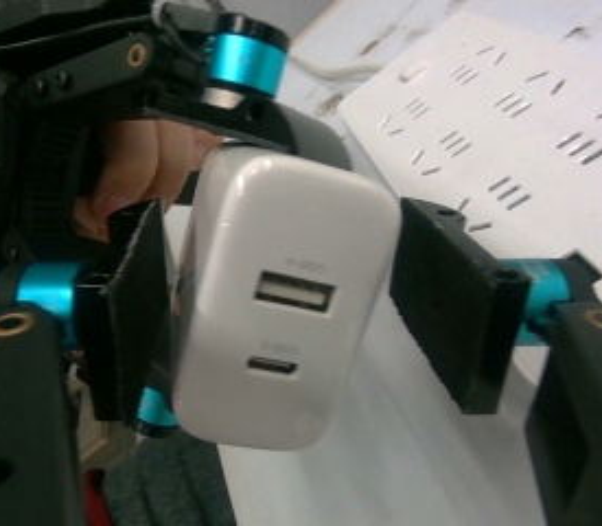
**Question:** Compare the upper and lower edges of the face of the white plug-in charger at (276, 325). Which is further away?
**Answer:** lower

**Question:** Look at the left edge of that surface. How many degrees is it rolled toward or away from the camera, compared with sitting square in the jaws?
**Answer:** 2 degrees toward

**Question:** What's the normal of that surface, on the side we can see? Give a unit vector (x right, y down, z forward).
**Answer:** [0.15, 0.27, -0.95]

